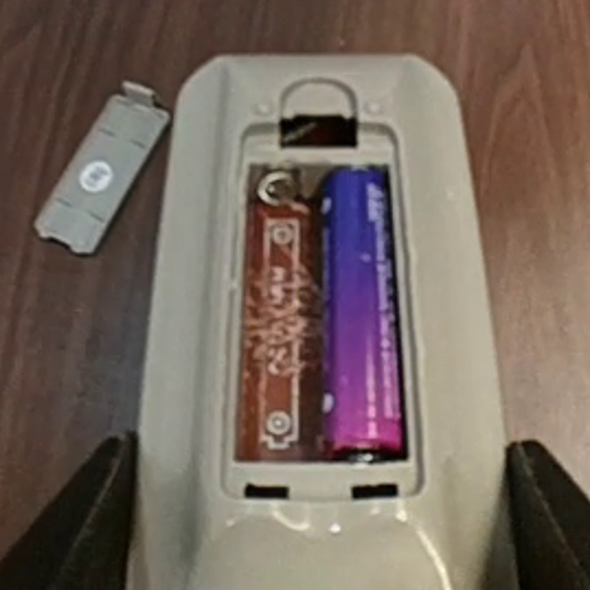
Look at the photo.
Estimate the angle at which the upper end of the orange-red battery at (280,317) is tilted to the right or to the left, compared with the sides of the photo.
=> 1° to the right
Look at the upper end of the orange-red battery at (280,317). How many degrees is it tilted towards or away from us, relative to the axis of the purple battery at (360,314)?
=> 1° towards us
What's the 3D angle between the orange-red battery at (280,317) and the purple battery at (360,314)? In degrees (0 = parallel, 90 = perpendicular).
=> 1°
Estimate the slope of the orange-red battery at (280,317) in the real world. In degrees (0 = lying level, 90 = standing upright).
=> 7°
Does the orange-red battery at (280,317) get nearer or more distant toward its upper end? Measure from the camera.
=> more distant
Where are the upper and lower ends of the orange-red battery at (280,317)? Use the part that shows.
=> (283,172) and (277,462)
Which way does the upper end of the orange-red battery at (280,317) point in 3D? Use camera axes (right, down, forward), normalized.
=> [0.01, -0.90, 0.43]
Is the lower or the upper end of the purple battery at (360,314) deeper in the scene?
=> the upper end
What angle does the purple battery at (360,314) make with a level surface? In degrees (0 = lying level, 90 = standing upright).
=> 8°
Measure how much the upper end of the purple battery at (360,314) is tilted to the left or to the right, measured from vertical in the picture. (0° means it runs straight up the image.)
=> 3° to the left
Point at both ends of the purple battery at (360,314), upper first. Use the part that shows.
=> (352,169) and (367,460)
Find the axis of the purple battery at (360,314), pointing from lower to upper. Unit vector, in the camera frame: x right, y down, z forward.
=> [0.00, -0.89, 0.45]
